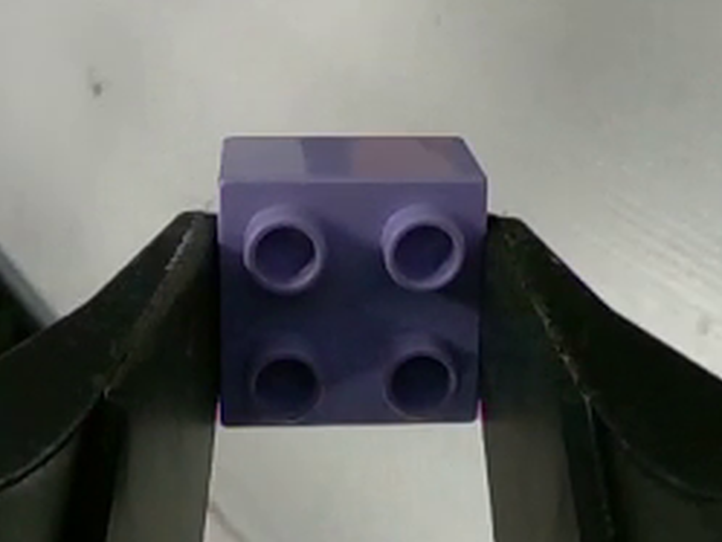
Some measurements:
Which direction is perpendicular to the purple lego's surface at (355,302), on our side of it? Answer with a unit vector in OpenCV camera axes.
x=0.05, y=0.36, z=-0.93
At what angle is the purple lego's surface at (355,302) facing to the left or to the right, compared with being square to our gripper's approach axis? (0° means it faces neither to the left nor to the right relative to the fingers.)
To the right by 4°
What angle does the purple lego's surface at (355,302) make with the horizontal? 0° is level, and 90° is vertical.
51°
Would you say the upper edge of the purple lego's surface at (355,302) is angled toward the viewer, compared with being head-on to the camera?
Yes
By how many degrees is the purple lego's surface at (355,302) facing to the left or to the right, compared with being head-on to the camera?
To the right by 3°
